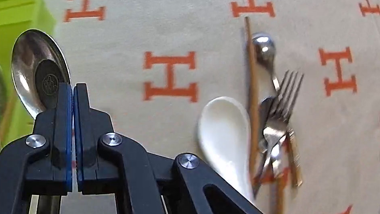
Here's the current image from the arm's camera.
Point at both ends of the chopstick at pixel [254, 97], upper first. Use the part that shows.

[245, 16] and [250, 178]

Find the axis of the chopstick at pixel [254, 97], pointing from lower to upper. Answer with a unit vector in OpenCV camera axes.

x=0.01, y=-0.98, z=0.18

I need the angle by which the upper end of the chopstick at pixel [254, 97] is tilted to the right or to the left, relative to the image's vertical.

2° left

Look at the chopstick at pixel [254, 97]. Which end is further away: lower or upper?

upper

